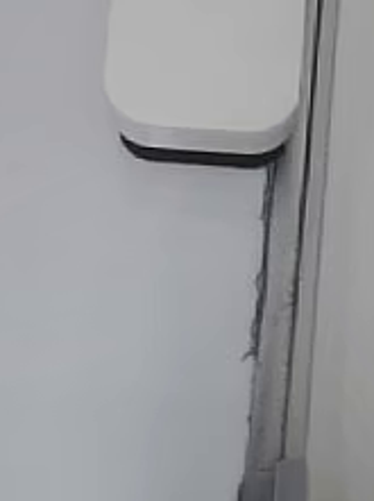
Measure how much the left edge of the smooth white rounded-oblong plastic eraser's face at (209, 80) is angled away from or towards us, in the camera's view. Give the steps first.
Normal (right, down, forward): [-0.03, -0.54, -0.84]
Result: 0°

